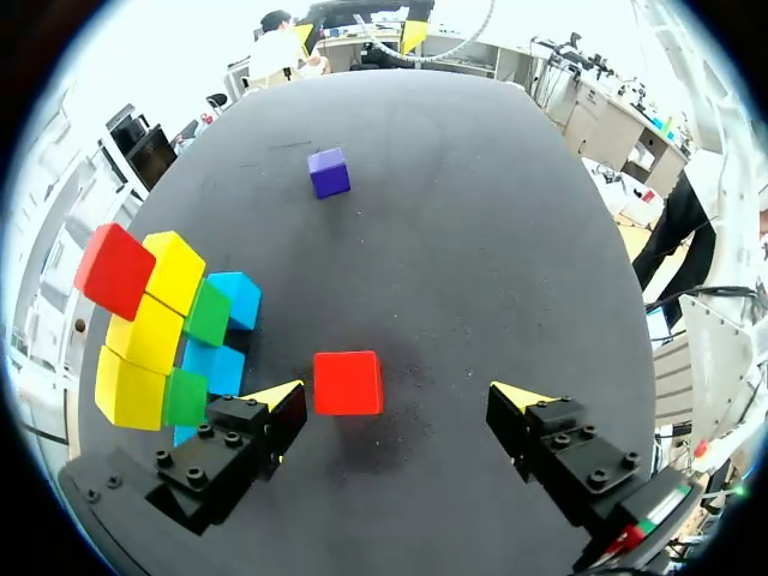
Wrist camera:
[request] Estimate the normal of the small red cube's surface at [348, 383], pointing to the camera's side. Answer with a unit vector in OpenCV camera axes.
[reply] (-0.04, -0.46, -0.88)
